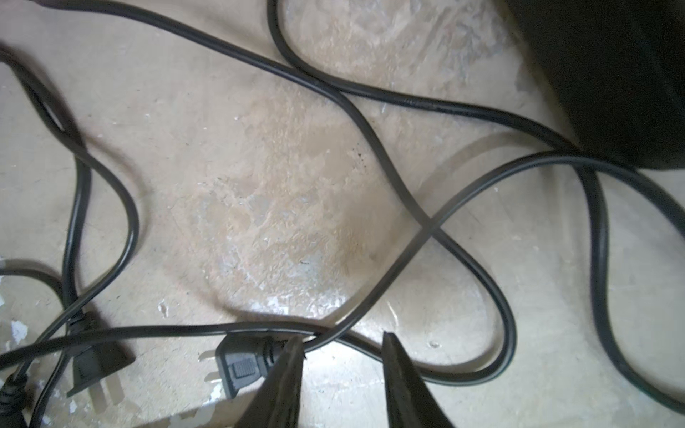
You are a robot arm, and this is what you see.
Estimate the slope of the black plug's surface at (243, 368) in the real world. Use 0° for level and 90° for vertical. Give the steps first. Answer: Normal (right, down, forward): [-0.14, 0.20, -0.97]
Up: [-0.12, 0.10, -0.99]
Result: 6 deg
